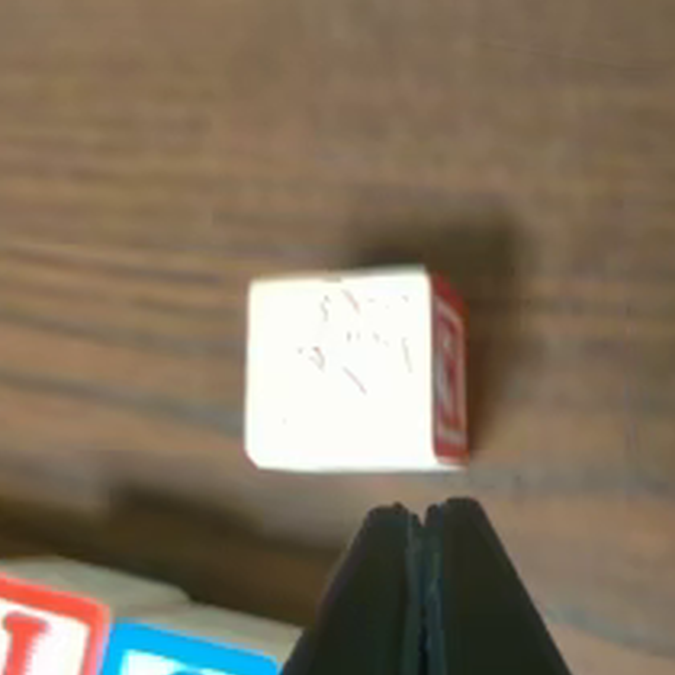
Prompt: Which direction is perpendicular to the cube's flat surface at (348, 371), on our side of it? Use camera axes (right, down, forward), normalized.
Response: (-0.33, -0.16, -0.93)

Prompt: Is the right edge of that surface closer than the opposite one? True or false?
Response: true

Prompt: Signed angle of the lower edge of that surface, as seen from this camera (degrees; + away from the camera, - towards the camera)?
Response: -8

